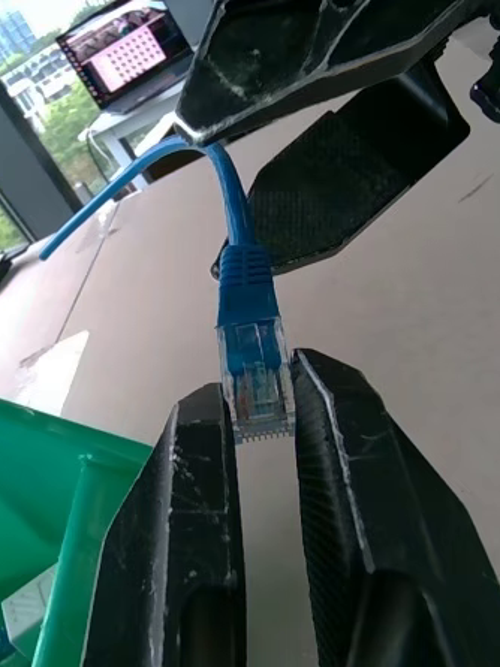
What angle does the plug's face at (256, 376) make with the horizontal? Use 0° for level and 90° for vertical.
29°
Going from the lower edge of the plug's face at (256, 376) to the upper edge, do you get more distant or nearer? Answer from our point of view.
more distant
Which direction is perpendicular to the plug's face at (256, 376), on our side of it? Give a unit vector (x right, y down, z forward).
(-0.06, -0.59, -0.80)
